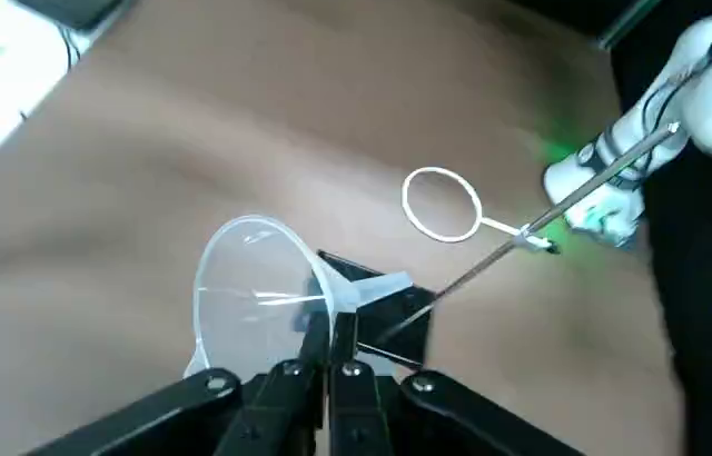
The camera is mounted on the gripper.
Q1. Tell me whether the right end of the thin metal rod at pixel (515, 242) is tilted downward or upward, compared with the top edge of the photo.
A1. Up.

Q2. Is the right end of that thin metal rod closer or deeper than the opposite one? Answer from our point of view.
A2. Closer.

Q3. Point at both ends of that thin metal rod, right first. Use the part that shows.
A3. (676, 121) and (377, 343)

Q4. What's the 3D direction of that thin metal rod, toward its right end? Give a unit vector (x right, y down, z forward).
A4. (0.22, -0.42, -0.88)

